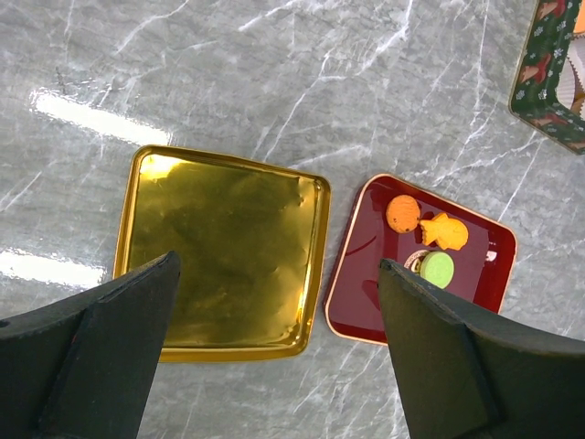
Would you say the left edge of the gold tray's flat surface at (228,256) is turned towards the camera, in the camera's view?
Yep.
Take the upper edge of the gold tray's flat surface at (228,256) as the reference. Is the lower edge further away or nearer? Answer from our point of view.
Further away.
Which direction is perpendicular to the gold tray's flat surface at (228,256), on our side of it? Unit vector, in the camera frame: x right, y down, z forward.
x=0.38, y=0.09, z=-0.92
